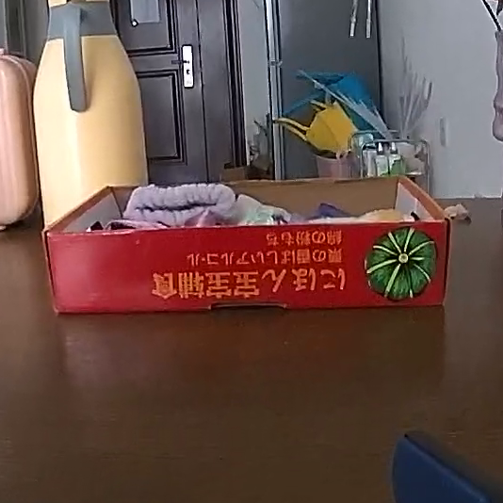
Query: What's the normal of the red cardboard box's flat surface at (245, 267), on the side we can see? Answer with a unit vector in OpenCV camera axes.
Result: (-0.03, 0.29, -0.96)
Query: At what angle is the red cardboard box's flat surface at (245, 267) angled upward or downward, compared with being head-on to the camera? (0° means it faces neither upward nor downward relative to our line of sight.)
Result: 18° downward
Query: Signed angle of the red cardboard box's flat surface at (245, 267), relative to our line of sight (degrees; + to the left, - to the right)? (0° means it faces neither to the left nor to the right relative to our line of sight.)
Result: 2
